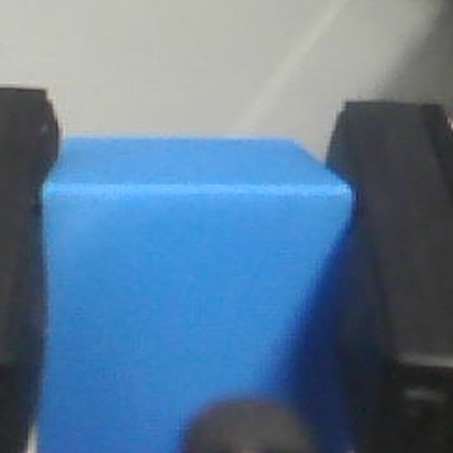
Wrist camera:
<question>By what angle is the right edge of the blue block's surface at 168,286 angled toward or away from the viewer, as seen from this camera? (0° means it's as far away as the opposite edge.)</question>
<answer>away by 3 degrees</answer>
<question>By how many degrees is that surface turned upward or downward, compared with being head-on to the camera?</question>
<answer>down by 30 degrees</answer>
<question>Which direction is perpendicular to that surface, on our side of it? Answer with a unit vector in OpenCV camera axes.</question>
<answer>x=0.11, y=0.45, z=-0.89</answer>
